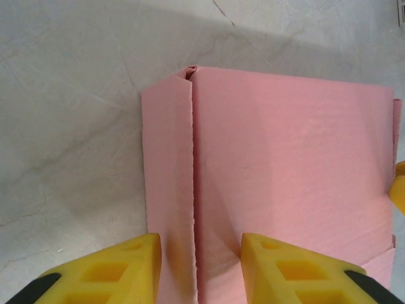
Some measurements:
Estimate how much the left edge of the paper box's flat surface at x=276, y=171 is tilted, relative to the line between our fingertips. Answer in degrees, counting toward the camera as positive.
31
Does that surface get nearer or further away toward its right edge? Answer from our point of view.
Further away
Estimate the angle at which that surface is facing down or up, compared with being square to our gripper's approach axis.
22 degrees up
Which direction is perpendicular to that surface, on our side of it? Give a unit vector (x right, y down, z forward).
(0.52, 0.06, -0.85)
